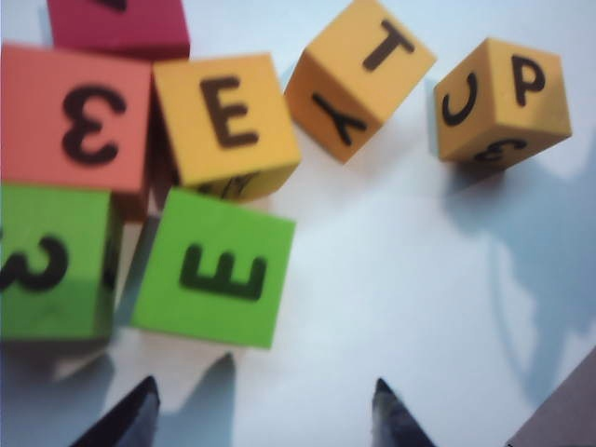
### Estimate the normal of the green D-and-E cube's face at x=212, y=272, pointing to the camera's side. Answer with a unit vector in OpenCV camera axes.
(0.28, -0.22, -0.93)

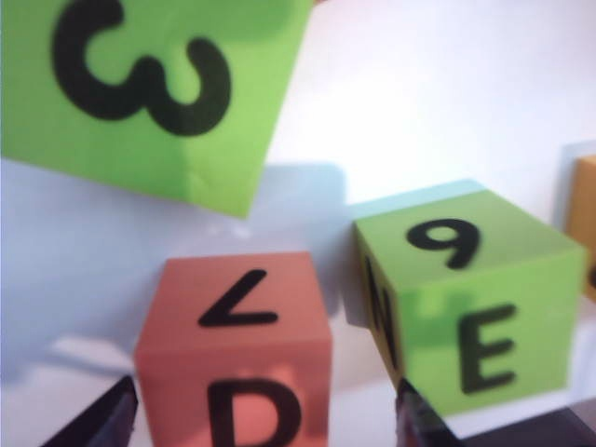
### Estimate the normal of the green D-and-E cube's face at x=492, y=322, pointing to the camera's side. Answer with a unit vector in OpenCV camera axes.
(0.11, 0.39, -0.91)

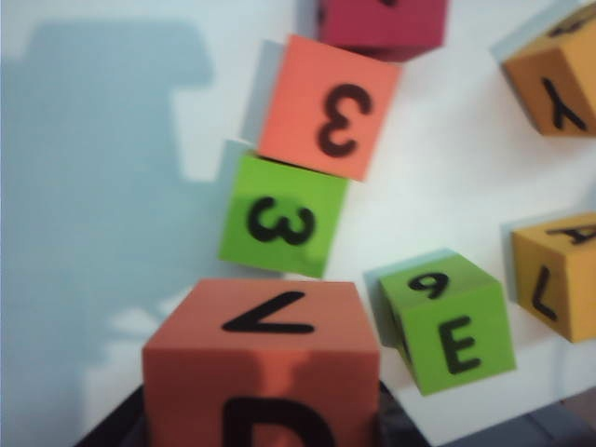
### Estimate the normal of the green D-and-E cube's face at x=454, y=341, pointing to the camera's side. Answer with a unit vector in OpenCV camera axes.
(0.05, 0.20, -0.98)

